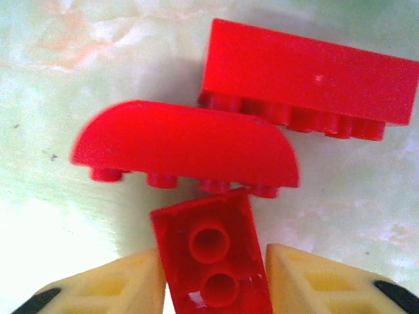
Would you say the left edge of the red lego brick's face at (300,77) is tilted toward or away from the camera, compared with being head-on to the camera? Toward
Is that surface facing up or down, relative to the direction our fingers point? Up
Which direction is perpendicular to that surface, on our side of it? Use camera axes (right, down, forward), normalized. (0.11, 0.11, -0.99)
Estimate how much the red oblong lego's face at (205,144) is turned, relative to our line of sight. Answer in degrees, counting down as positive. 1
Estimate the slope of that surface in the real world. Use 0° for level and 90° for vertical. 3°
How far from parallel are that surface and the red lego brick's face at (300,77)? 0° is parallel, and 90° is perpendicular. 3°
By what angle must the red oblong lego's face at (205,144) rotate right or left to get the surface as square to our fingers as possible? Turn it 6° left
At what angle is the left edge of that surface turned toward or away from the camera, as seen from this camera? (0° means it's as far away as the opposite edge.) 4° toward
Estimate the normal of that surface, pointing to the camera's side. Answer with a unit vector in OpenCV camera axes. (0.08, 0.06, -0.99)
